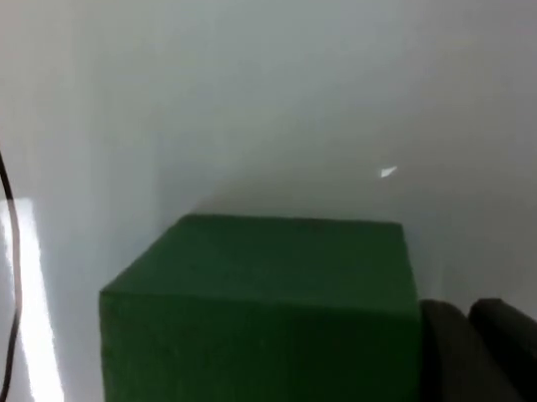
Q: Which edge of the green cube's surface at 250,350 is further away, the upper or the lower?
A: Lower
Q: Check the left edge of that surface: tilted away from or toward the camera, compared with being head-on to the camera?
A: Away
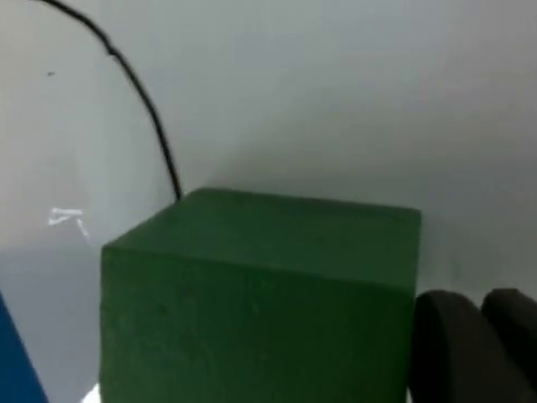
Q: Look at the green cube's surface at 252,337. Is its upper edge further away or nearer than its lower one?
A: Nearer
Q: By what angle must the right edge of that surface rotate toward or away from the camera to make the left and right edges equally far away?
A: Turn it away from the camera by 17°
